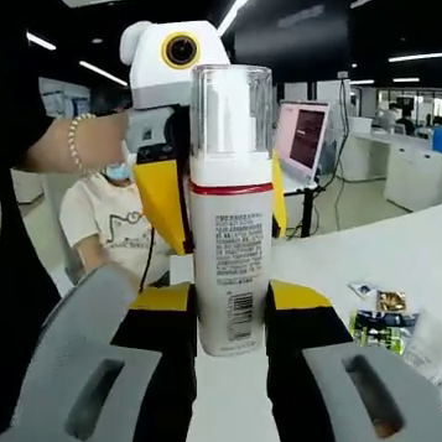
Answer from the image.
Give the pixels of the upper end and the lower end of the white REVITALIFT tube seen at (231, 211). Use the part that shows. (233, 65) and (230, 355)
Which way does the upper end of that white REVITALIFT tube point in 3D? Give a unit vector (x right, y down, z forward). x=0.00, y=-0.95, z=-0.32
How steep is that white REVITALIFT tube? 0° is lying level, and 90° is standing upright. 83 degrees
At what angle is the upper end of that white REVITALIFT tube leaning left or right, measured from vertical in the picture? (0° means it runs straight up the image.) 1 degree right
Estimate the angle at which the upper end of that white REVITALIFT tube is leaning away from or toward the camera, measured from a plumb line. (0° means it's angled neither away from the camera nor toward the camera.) 6 degrees away
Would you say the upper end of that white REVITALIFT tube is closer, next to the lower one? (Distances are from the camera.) Yes
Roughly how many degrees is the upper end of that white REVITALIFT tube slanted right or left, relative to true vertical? 2 degrees right
